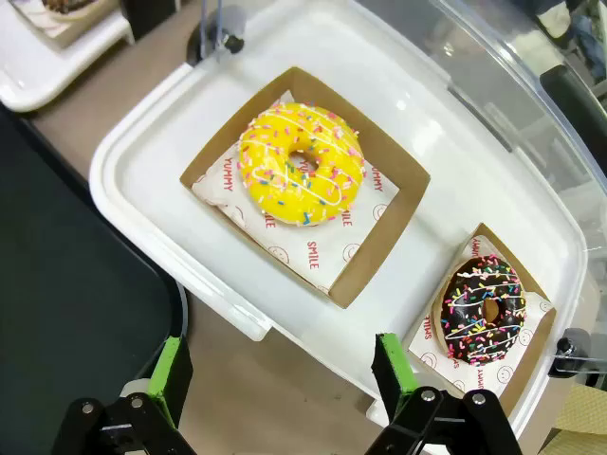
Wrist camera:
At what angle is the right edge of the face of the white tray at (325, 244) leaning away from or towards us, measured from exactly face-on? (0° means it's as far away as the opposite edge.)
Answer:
Away from us by 18°.
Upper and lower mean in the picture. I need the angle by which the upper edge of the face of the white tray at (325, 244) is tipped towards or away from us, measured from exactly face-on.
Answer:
Away from us by 9°.
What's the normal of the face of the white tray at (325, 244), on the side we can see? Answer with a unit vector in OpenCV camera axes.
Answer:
[0.25, -0.19, -0.95]
